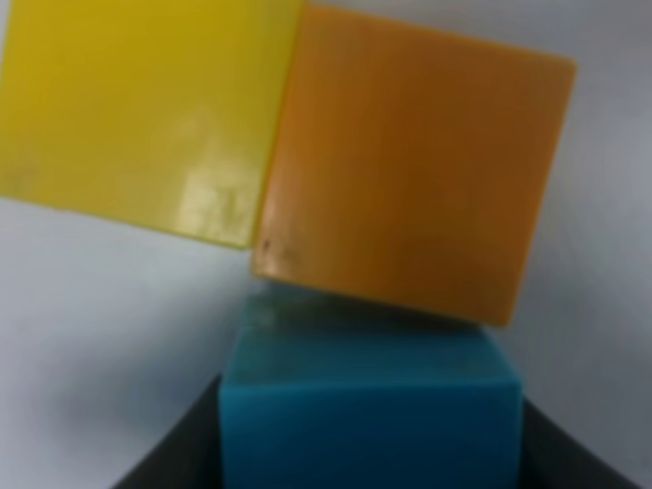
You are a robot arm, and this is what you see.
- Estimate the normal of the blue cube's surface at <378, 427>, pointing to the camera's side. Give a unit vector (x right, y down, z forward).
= x=0.03, y=0.16, z=-0.99
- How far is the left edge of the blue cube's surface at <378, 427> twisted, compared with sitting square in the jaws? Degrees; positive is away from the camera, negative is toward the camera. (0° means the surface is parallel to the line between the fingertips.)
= 0
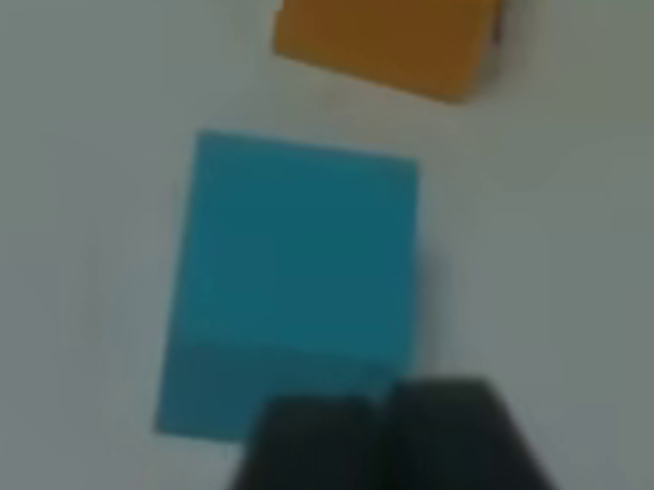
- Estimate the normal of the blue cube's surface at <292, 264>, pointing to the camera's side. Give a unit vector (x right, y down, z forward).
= x=0.14, y=-0.49, z=-0.86
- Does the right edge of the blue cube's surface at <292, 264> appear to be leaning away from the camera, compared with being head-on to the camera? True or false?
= true
